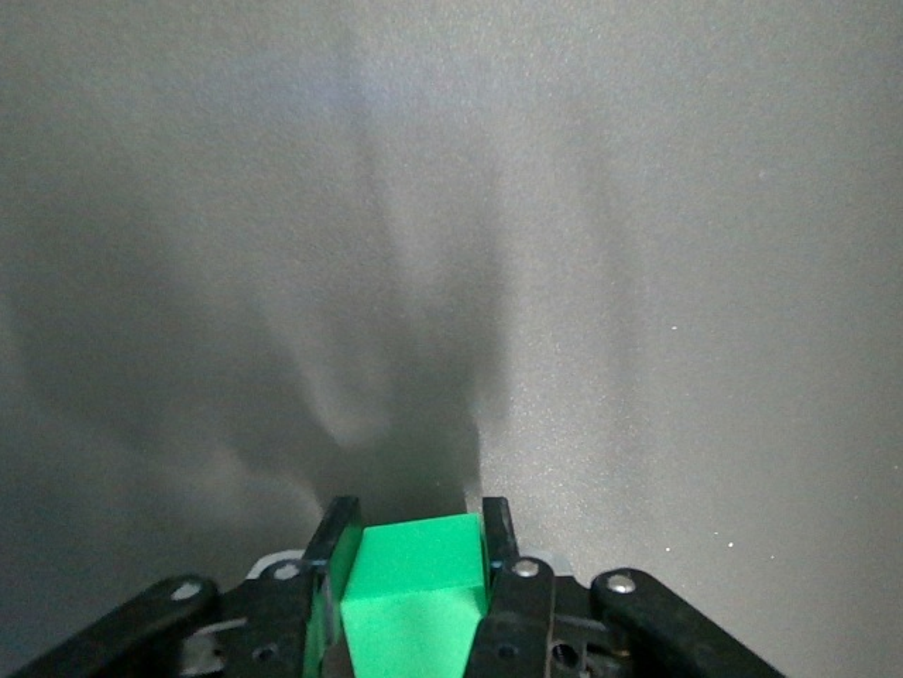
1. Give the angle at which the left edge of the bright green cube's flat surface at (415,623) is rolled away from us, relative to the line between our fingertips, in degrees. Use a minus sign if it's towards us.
-3
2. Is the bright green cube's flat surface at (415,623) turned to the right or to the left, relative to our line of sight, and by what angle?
0°.
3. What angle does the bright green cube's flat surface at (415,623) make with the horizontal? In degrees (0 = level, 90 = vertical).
3°.
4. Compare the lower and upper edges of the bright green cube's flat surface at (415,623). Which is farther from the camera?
The lower edge.
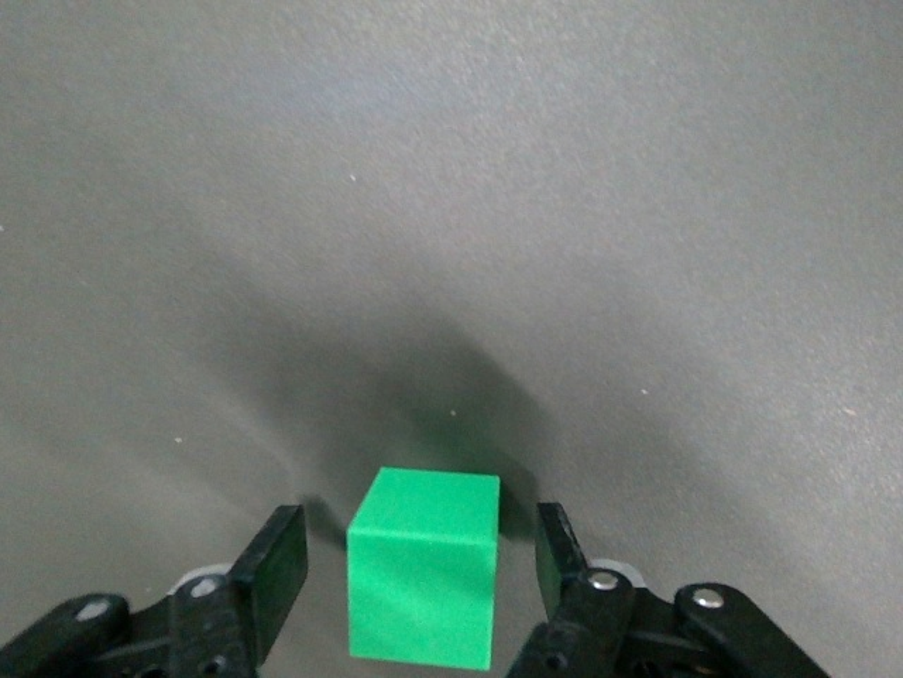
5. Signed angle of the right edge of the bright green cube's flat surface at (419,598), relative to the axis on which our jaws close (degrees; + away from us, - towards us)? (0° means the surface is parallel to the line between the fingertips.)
-4
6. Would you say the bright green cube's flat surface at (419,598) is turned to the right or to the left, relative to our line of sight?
To the left.
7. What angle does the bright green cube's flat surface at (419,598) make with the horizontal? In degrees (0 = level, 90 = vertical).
1°.
